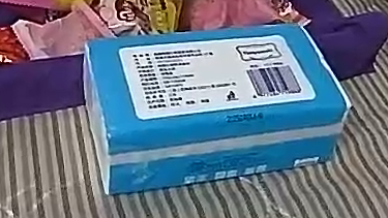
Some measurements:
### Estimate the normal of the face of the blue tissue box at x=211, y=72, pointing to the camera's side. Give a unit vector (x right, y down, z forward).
[0.12, -0.69, -0.71]

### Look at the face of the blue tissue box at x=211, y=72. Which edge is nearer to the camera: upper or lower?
the lower edge

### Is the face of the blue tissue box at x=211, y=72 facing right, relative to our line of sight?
yep

